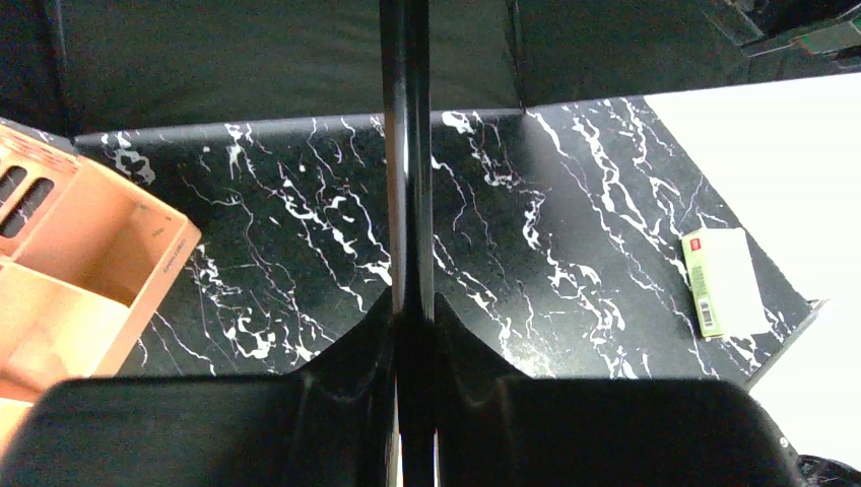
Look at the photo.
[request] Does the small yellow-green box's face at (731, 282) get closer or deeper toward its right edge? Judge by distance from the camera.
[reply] deeper
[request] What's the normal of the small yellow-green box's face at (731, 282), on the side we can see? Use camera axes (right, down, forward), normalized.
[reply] [0.16, -0.20, -0.97]
